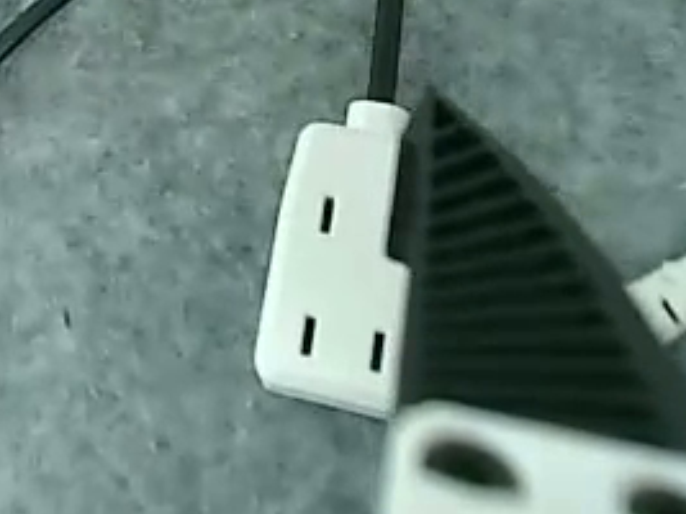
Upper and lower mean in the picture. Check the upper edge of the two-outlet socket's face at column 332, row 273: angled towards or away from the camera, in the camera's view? away from the camera
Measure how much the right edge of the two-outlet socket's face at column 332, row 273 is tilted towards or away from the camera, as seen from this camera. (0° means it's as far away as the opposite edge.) 2° towards the camera
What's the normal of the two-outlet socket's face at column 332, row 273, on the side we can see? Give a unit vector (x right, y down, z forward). (-0.03, -0.20, -0.98)
